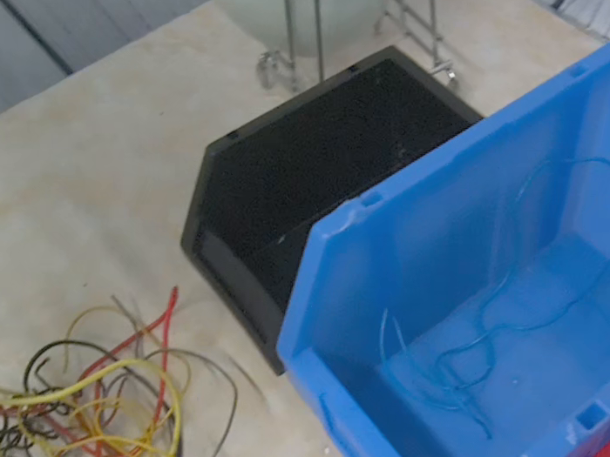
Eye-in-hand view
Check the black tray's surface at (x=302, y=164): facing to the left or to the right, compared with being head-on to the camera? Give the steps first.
Normal (right, down, forward): x=0.49, y=0.53, z=-0.70
Result: Right
